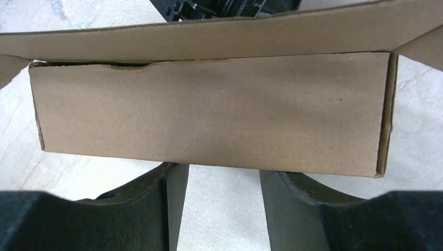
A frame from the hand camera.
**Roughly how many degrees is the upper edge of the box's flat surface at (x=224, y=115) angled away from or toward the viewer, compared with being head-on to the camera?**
6° toward.

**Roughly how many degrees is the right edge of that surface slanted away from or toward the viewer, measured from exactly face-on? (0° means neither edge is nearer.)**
13° toward.

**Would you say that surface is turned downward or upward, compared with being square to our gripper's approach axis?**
Up.

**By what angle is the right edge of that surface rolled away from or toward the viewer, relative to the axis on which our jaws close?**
13° toward.

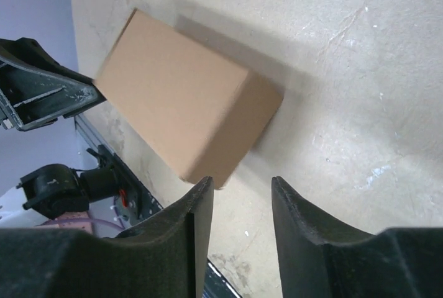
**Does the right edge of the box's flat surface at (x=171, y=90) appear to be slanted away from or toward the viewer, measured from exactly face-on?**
Toward.

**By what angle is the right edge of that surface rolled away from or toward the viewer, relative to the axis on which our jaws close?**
31° toward.

